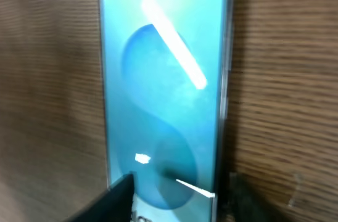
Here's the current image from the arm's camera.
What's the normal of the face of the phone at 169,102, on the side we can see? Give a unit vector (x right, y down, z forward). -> (-0.51, 0.19, -0.84)
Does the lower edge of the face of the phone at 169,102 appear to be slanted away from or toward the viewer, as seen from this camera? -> away from the viewer
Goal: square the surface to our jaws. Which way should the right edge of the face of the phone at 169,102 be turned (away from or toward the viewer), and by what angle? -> turn it 26° away from the viewer
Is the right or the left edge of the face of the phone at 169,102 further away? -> the left edge
